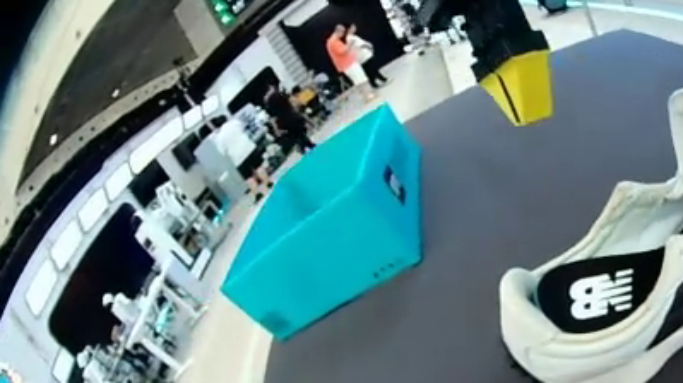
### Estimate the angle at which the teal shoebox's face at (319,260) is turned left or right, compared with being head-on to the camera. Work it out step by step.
Normal (right, down, forward): (-0.15, 0.49, -0.86)
Result: 12° left

